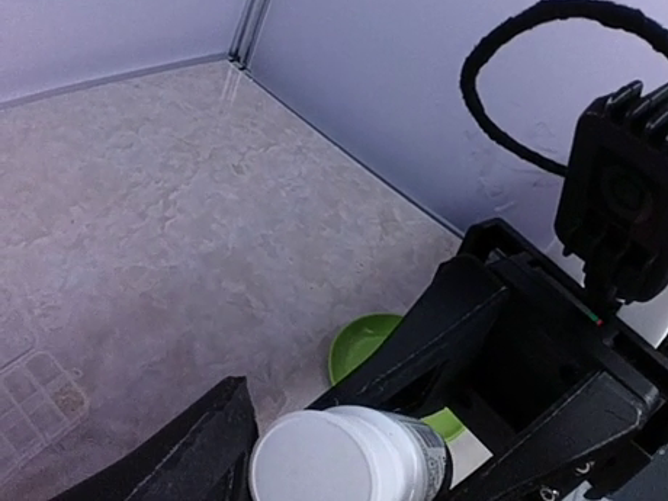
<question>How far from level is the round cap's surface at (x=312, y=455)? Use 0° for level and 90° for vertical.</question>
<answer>51 degrees</answer>
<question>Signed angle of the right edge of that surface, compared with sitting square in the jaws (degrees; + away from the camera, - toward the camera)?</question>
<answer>-9</answer>
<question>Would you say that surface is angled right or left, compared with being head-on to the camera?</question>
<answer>left</answer>
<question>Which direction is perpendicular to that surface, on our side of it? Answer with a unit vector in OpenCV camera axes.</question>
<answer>x=-0.41, y=-0.26, z=-0.88</answer>
